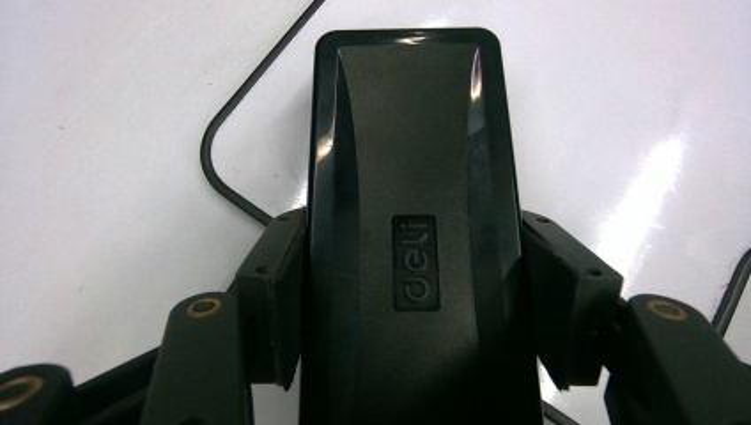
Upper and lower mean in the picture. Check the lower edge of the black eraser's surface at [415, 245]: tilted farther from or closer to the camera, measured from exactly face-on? Closer.
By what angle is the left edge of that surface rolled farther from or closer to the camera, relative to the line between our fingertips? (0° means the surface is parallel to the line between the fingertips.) 0 degrees.
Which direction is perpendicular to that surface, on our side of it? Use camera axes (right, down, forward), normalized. x=0.00, y=-0.28, z=-0.96
